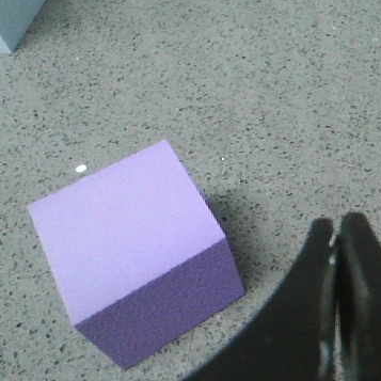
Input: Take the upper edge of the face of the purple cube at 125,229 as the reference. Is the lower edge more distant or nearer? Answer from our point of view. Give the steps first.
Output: Normal (right, down, forward): [-0.20, -0.51, -0.84]
Result: Nearer
